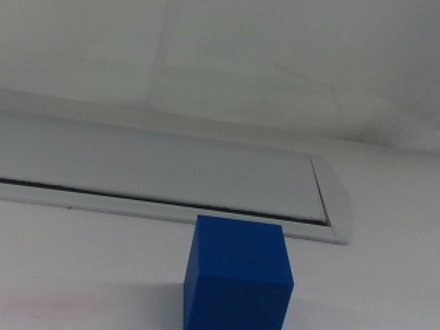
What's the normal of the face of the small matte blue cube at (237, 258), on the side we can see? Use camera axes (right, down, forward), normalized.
[0.20, -0.86, -0.47]
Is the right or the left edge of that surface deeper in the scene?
right
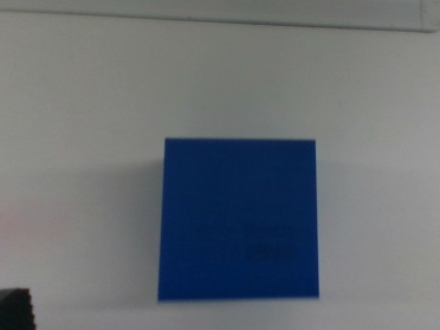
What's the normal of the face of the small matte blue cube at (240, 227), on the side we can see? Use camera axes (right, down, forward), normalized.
[-0.02, -0.13, -0.99]
